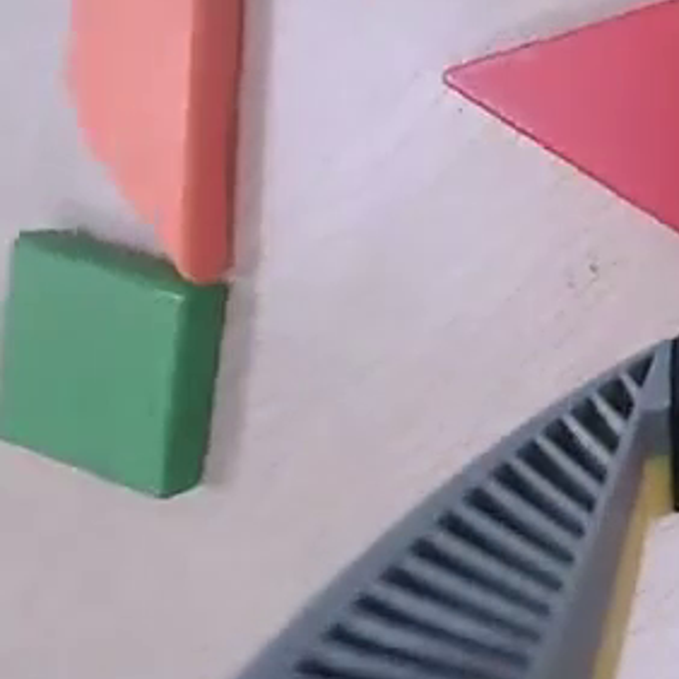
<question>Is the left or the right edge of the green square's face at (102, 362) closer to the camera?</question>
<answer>right</answer>
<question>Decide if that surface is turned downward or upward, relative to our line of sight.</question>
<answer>down</answer>
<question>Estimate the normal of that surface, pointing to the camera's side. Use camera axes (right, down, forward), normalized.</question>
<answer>(-0.58, 0.19, -0.79)</answer>
